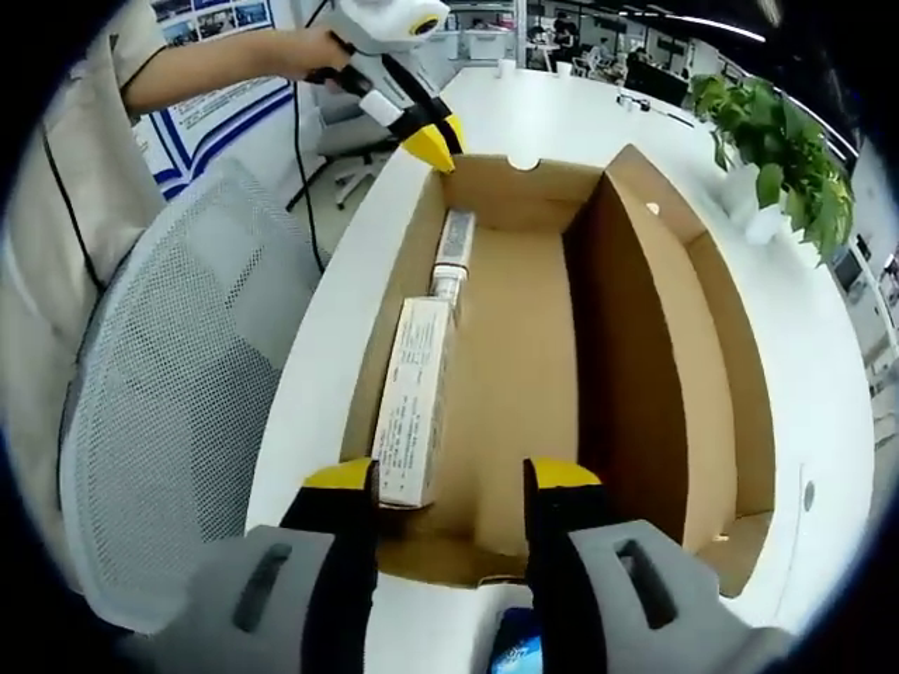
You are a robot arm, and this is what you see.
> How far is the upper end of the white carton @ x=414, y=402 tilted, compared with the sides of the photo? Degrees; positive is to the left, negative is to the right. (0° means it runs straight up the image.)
-7
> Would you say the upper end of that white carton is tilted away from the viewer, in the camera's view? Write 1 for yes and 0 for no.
1
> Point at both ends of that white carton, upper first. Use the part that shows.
x=428, y=297 and x=402, y=507
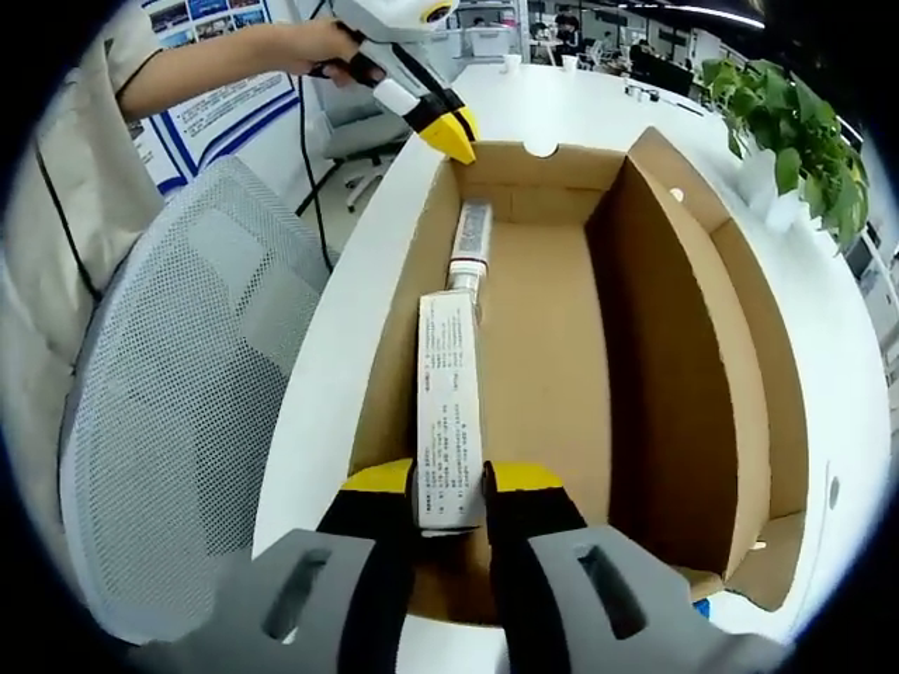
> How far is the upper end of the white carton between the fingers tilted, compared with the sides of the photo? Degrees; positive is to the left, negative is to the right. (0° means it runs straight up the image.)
1
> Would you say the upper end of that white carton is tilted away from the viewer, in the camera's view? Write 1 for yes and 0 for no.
1
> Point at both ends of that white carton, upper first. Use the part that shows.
x=445, y=291 and x=451, y=530
